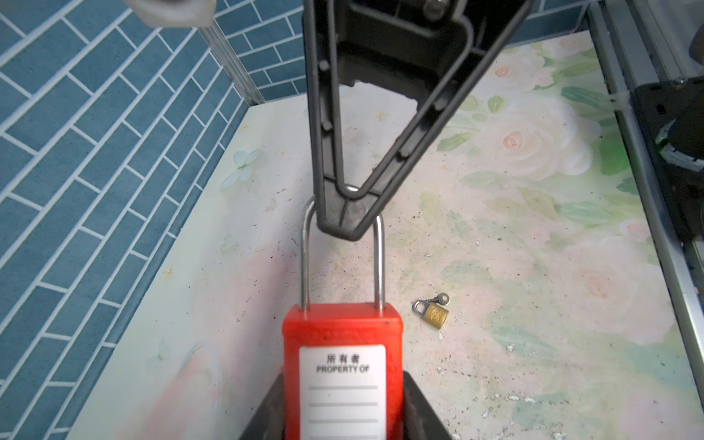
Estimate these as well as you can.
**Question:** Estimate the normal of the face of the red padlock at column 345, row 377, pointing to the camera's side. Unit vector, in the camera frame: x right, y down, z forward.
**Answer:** (0.05, -0.11, -0.99)

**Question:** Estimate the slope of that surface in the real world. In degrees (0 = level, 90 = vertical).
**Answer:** 35 deg

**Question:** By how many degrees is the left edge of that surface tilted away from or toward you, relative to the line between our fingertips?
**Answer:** 0 deg

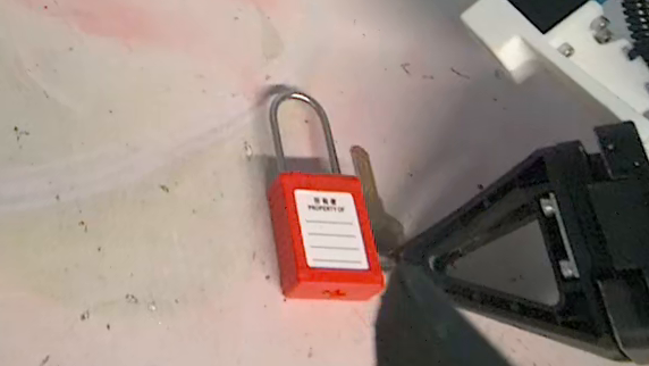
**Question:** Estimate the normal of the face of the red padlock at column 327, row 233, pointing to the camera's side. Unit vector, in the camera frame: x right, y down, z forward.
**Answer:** (0.37, -0.38, -0.85)

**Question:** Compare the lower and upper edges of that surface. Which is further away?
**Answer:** upper

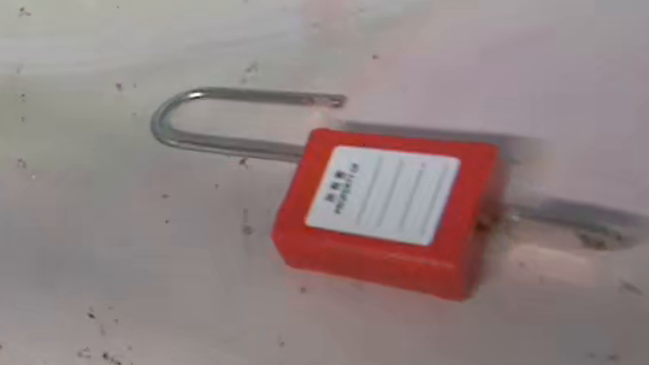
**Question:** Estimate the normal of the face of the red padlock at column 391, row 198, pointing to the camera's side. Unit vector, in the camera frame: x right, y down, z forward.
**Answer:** (-0.19, -0.50, -0.84)

